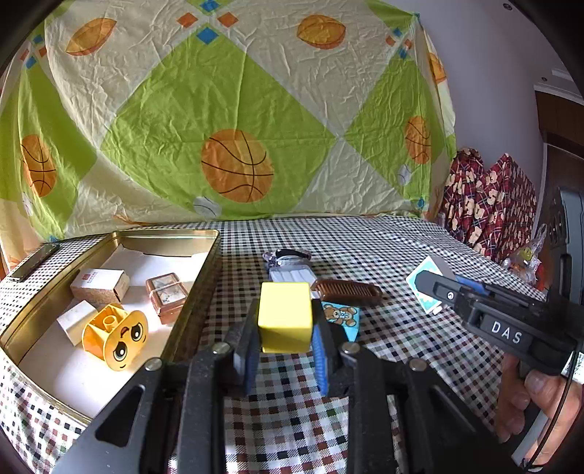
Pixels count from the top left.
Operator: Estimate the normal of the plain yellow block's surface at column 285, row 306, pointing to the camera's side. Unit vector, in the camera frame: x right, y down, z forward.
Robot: x=0.02, y=-0.81, z=-0.58
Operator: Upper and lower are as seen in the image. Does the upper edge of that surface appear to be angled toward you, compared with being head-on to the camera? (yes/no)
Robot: No.
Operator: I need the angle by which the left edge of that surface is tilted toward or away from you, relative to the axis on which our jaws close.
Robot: 0 deg.
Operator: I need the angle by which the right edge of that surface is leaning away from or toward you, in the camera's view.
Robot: 0 deg.
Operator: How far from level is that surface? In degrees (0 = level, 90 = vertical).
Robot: 14 deg.
